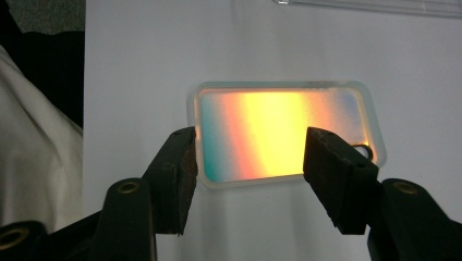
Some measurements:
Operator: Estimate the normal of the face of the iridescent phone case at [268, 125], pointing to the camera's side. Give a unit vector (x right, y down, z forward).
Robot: (0.20, -0.23, -0.95)
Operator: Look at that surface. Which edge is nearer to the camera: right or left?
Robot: Left.
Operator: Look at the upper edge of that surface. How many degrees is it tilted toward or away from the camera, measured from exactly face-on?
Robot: 15 degrees away.
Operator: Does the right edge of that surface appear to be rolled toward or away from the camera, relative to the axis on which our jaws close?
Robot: Away.
